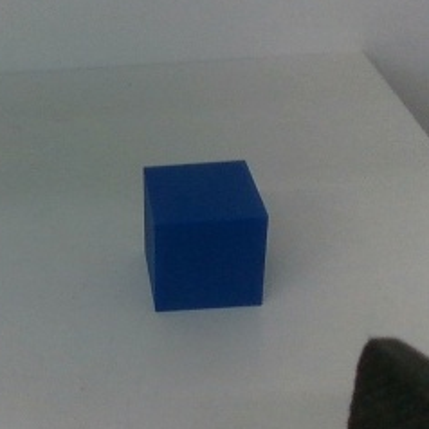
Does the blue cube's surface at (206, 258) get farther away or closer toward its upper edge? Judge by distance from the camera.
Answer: closer
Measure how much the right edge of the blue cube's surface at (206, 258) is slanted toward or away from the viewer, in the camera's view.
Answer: 13 degrees away
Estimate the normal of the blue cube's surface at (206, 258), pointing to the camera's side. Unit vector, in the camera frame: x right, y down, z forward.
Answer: x=0.19, y=0.56, z=-0.81
